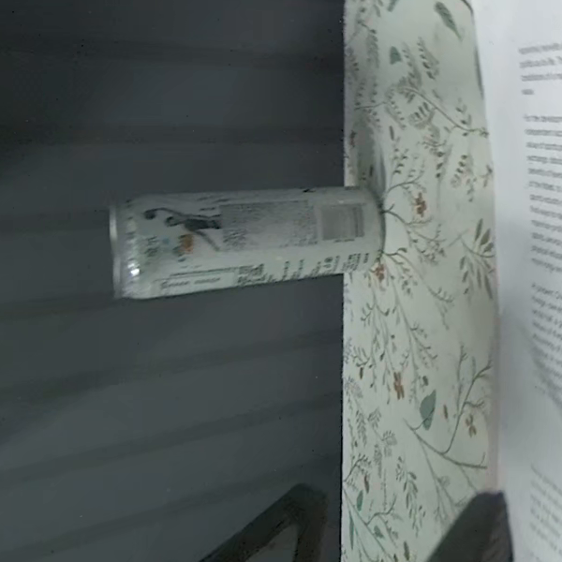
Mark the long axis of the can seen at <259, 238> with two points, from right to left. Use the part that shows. <382, 226> and <111, 252>
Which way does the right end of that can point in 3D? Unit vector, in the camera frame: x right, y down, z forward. [0.98, -0.10, 0.18]
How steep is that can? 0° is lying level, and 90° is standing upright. 89 deg.
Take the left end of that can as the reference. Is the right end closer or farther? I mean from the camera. Farther.
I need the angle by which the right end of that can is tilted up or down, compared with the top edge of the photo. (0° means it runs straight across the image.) 5 deg up.
